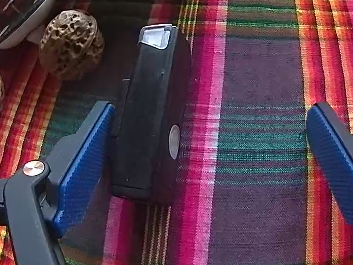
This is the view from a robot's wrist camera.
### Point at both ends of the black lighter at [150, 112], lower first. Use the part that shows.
[136, 201] and [166, 23]

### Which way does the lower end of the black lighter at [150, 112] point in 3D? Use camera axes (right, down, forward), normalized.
x=-0.12, y=0.96, z=-0.27

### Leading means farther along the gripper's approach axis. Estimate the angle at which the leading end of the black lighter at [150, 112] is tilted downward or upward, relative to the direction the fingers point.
Upward by 39°

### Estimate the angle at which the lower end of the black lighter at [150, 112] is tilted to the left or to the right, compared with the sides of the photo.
To the left by 10°

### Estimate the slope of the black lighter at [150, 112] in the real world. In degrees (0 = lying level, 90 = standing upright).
1°

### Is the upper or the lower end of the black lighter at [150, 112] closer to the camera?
The lower end

